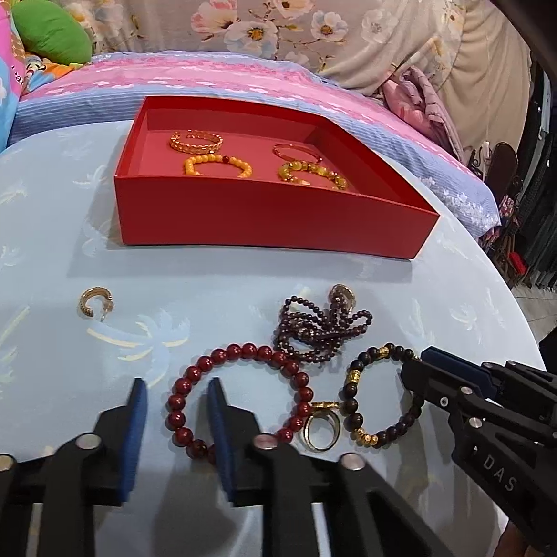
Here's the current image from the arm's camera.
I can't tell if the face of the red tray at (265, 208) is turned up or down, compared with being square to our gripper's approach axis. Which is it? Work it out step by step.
Normal (right, down, forward): x=0.24, y=0.74, z=-0.62
Fingers: x=-0.34, y=-0.16, z=0.92
Result: down

